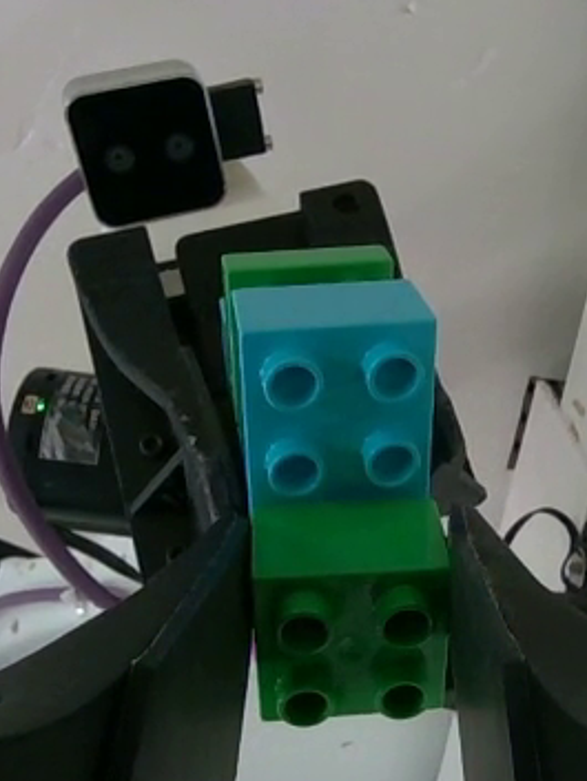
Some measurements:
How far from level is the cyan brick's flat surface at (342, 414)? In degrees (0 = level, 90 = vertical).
88°
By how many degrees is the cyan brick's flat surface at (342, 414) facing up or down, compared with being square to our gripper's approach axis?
up by 27°
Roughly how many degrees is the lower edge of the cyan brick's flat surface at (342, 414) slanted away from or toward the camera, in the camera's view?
away by 23°
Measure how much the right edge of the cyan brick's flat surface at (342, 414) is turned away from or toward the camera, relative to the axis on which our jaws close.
away by 5°
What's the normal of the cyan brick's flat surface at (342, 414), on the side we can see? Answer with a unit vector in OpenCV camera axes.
x=-0.01, y=0.36, z=-0.93
